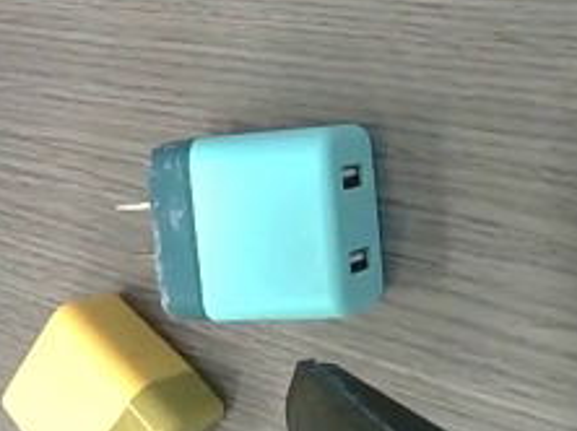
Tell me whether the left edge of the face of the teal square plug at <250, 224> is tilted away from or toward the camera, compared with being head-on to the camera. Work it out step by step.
Normal (right, down, forward): [-0.42, 0.08, -0.91]
Result: Away
